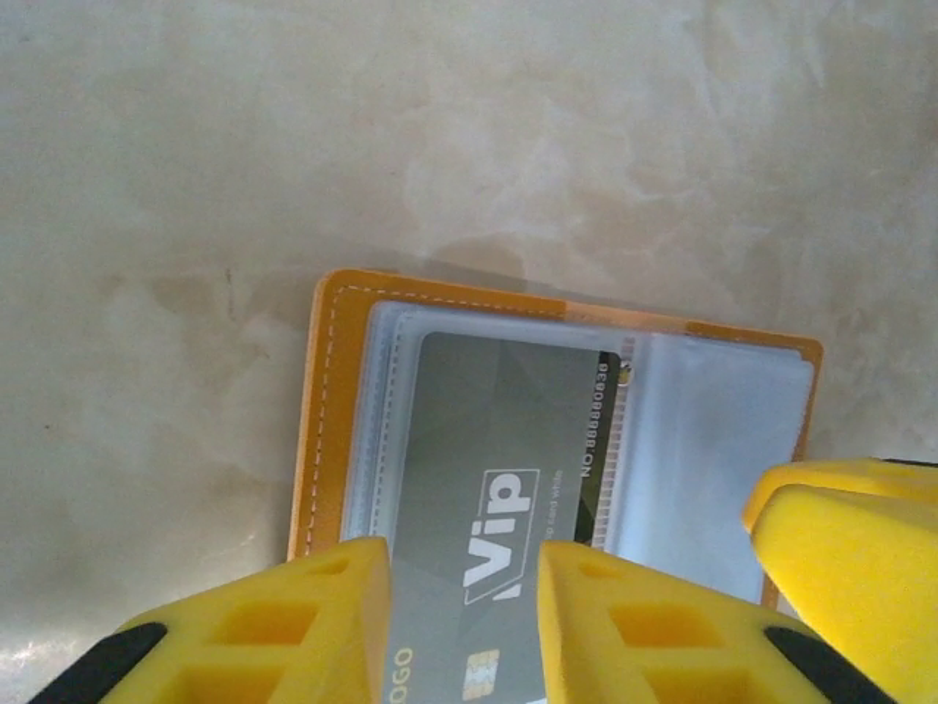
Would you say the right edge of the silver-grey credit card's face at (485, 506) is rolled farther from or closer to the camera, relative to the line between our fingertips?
farther
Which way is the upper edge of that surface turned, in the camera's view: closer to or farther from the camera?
closer
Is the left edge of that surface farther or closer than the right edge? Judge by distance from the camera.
closer
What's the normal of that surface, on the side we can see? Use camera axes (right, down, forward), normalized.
x=0.49, y=0.11, z=-0.86
